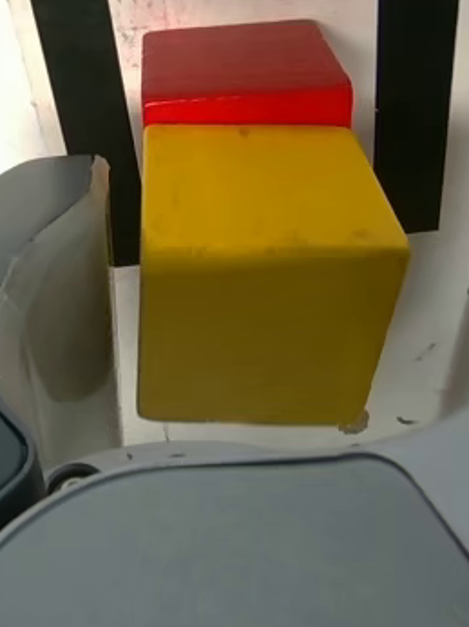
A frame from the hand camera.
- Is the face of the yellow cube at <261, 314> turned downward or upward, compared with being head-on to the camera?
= down
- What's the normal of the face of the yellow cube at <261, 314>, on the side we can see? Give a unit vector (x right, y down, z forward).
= [0.04, 0.67, -0.74]
